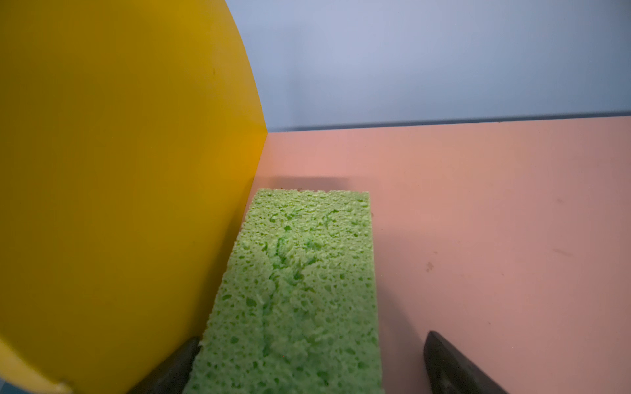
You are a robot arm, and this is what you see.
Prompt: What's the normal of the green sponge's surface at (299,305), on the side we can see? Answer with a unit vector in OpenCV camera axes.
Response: x=-0.05, y=-0.70, z=-0.71

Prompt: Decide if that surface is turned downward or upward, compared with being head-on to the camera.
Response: Up

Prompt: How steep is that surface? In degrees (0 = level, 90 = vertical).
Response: 1°

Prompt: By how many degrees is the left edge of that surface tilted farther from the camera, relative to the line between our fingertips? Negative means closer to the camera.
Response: 4

